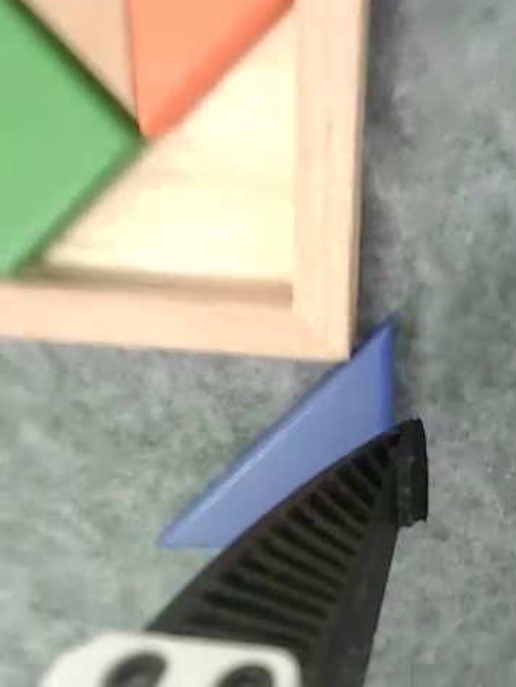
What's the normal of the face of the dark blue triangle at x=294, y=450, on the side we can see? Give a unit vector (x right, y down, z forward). [-0.35, 0.31, -0.88]
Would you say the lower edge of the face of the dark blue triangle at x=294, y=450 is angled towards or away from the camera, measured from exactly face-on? away
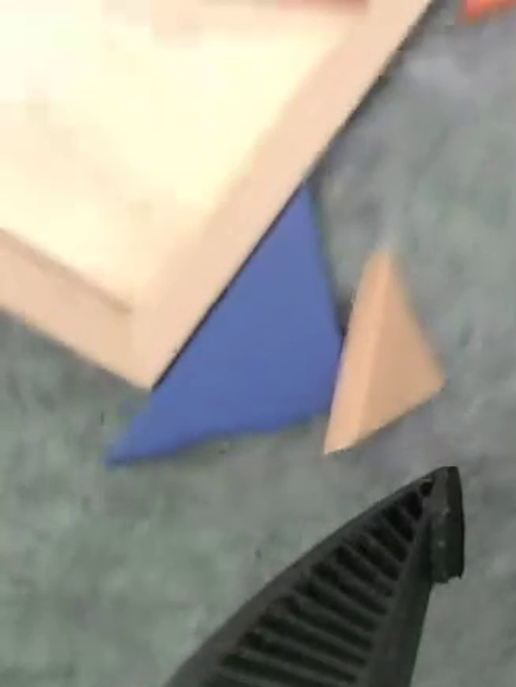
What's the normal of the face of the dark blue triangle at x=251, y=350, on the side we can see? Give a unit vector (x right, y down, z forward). [0.09, -0.14, -0.99]
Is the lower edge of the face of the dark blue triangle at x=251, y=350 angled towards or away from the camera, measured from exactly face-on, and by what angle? towards by 7 deg
